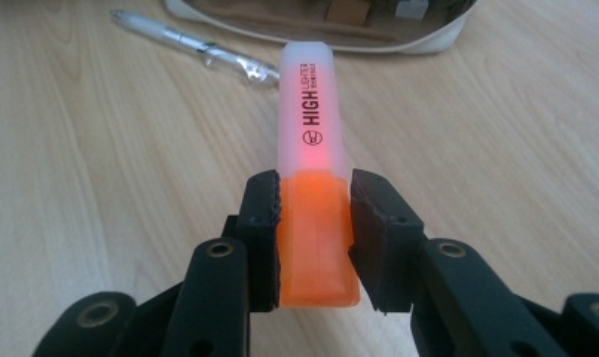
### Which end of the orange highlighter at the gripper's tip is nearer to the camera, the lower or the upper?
the lower end

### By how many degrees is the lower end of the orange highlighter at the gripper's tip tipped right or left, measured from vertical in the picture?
3° right

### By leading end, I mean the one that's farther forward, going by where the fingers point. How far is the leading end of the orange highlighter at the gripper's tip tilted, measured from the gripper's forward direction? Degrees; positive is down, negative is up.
-38

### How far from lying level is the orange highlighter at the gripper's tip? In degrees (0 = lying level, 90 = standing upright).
8°

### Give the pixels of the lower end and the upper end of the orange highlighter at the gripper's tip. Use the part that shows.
(319, 306) and (305, 41)

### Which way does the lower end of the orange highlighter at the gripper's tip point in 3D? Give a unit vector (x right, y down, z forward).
(0.02, 0.83, -0.56)

